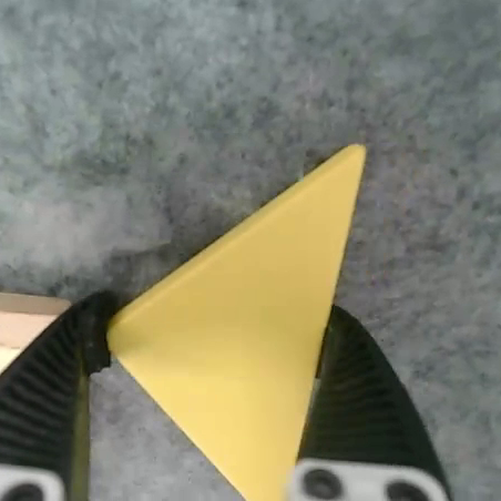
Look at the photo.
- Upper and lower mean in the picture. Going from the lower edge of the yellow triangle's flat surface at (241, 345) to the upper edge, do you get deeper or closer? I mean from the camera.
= closer
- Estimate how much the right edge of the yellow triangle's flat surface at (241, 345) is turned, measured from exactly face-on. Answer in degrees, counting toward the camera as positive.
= -7
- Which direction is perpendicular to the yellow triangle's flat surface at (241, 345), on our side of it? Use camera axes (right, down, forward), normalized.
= (0.13, 0.40, -0.91)
